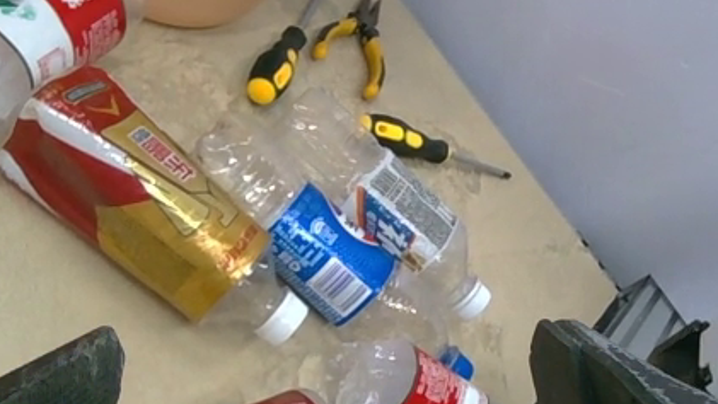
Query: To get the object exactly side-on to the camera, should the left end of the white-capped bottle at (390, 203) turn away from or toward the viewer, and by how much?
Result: turn it away from the viewer by 9 degrees
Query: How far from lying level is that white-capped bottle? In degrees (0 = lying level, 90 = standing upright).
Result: 1 degree
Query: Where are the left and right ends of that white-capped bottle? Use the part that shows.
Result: (290, 103) and (491, 303)
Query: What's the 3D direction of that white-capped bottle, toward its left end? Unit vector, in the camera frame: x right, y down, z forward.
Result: (-0.71, -0.70, -0.12)
